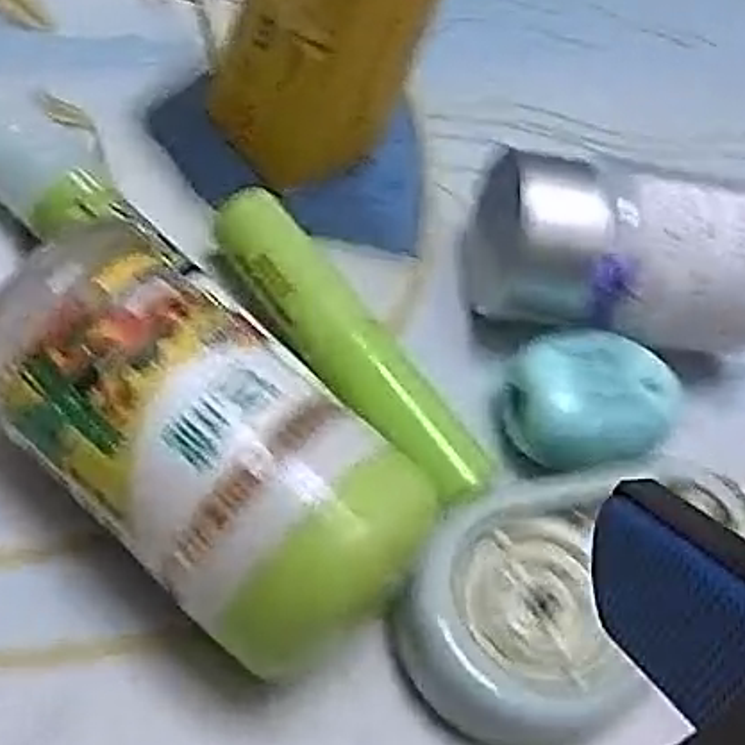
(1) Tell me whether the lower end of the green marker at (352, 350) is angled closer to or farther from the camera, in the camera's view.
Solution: Closer
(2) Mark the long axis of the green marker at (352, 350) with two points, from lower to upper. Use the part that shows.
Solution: (479, 495) and (225, 204)
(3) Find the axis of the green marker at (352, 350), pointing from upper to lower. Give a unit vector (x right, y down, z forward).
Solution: [0.63, 0.72, -0.29]
